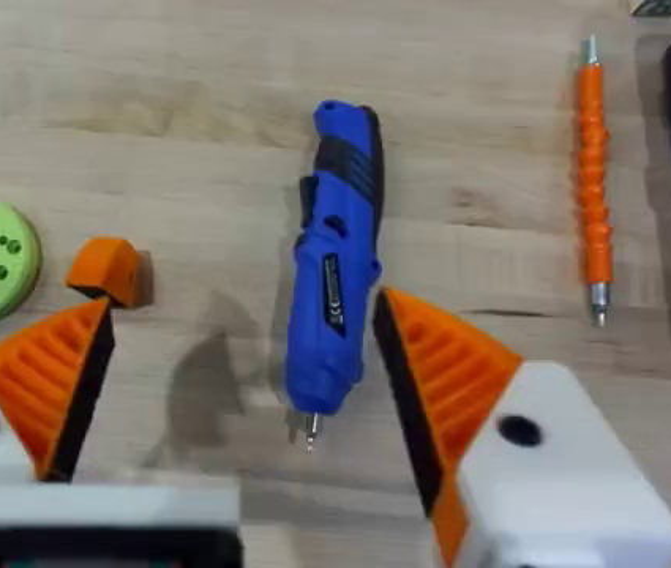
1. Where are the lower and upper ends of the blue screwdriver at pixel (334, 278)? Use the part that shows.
(312, 452) and (356, 102)
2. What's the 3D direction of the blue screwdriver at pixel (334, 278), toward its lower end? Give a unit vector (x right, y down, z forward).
(-0.12, 0.96, -0.25)
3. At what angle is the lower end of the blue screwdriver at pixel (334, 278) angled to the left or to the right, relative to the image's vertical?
left by 7°
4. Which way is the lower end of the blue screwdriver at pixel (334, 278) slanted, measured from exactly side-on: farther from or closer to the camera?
closer
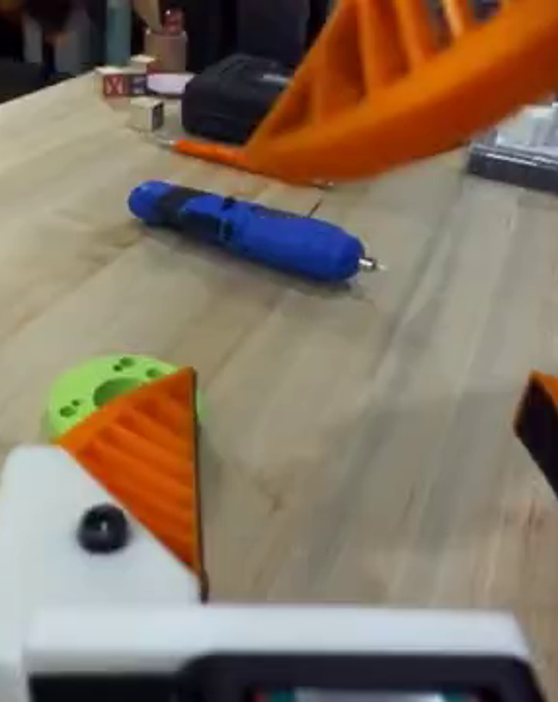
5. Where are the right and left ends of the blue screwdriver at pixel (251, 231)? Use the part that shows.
(374, 268) and (129, 194)
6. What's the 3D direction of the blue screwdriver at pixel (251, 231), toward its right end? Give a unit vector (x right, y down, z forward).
(0.89, 0.34, -0.31)
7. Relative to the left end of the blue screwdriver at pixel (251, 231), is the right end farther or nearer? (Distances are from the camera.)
nearer
